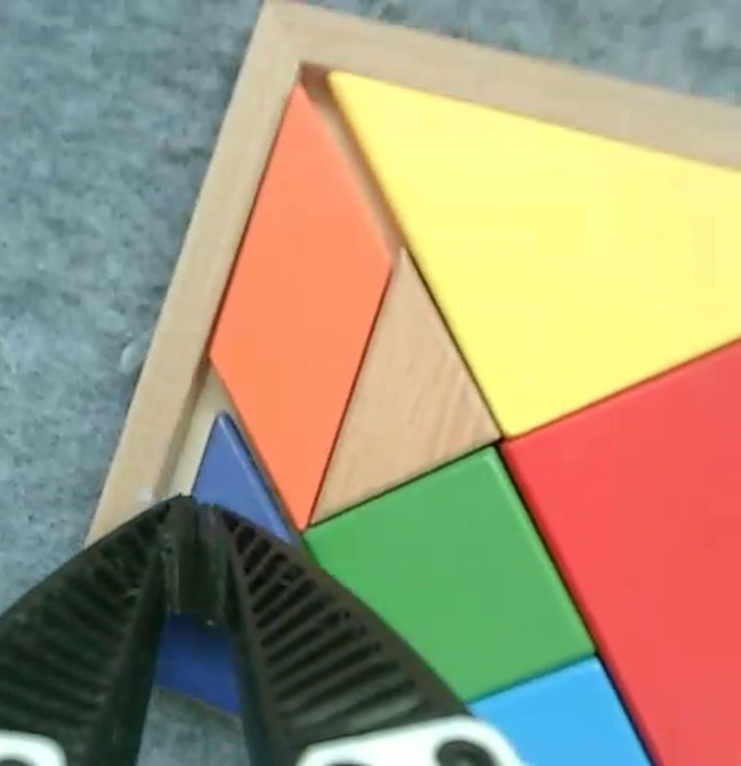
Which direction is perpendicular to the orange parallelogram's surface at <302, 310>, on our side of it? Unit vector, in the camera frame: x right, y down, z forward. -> (-0.06, -0.02, -1.00)
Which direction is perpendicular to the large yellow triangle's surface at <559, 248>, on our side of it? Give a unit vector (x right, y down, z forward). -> (-0.06, -0.02, -1.00)
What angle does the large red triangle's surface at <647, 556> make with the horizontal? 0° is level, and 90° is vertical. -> 5°
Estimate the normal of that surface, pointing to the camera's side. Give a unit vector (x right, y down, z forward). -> (-0.04, -0.01, -1.00)
